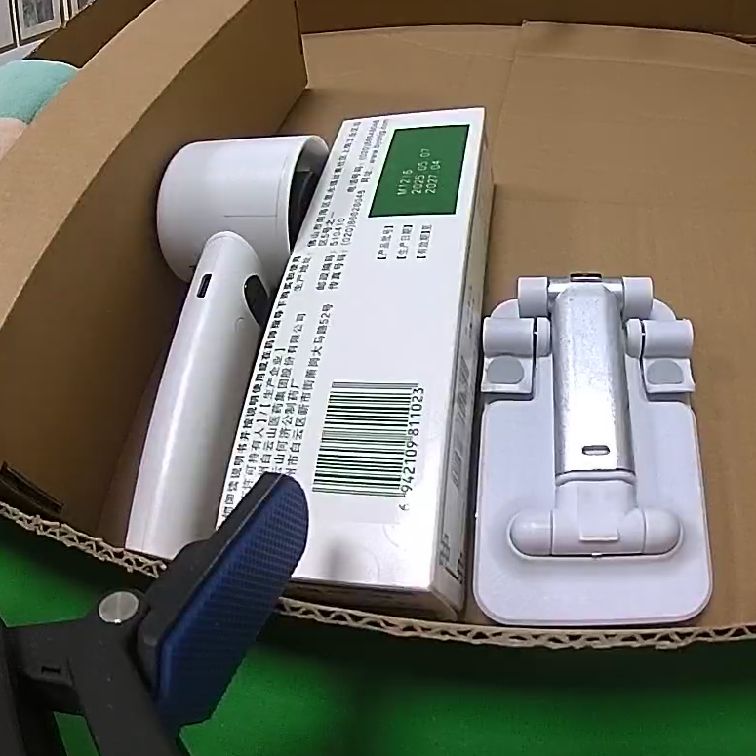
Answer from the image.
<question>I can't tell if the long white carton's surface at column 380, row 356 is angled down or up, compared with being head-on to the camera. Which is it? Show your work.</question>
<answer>Normal (right, down, forward): (-0.23, -0.50, -0.84)
Result: up</answer>
